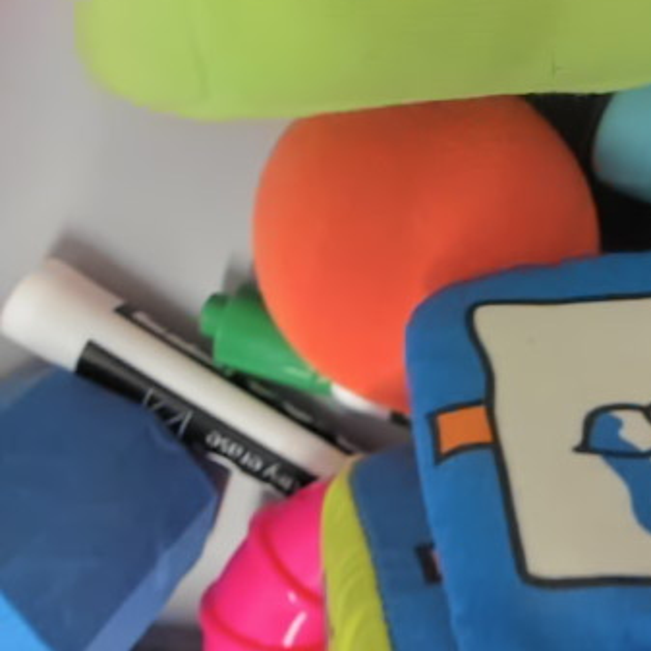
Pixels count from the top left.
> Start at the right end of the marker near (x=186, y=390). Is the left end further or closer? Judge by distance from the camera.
Further.
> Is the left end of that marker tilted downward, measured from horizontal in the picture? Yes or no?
No.
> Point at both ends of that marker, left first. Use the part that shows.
(x=16, y=287) and (x=335, y=480)
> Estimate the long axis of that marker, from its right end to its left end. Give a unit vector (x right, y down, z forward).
x=-0.83, y=-0.54, z=0.14
